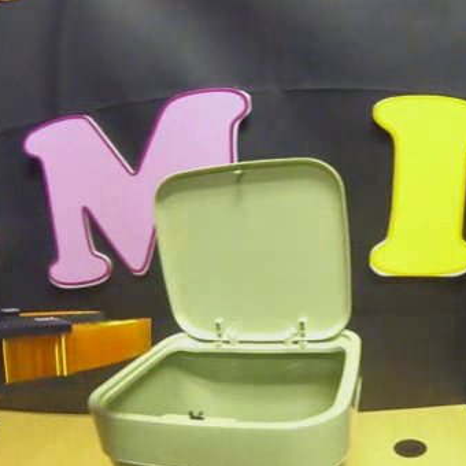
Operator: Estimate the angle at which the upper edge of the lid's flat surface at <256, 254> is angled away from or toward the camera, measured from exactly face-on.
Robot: 13 degrees toward
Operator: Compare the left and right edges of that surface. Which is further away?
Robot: left
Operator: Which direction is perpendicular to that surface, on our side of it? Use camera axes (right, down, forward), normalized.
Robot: x=-0.37, y=0.16, z=-0.92
